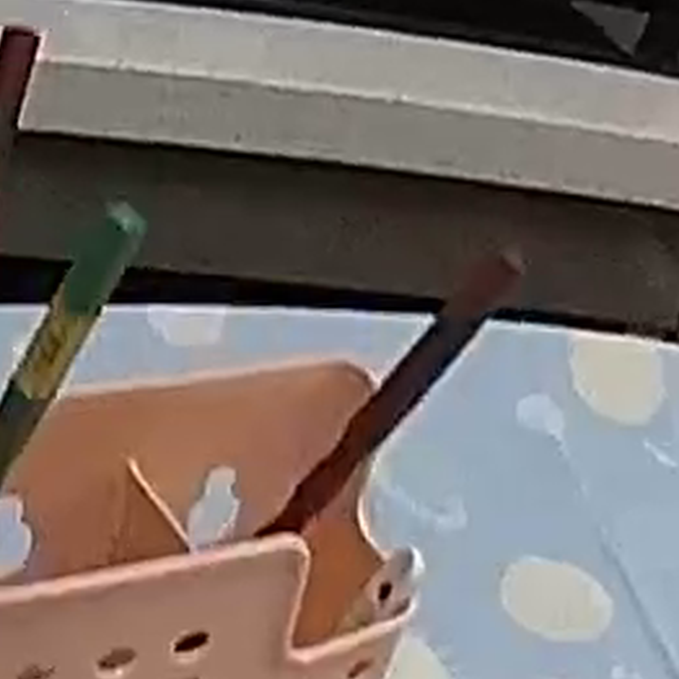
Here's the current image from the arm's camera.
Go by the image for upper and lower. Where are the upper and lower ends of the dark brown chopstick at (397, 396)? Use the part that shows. (513, 252) and (278, 539)
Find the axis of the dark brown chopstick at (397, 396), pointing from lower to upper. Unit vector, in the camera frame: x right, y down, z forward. (0.60, -0.76, -0.24)
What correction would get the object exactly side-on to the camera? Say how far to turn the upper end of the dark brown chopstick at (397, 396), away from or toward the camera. turn it away from the camera by 15°
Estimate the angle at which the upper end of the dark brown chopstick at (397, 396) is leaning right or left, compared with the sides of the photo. right by 39°
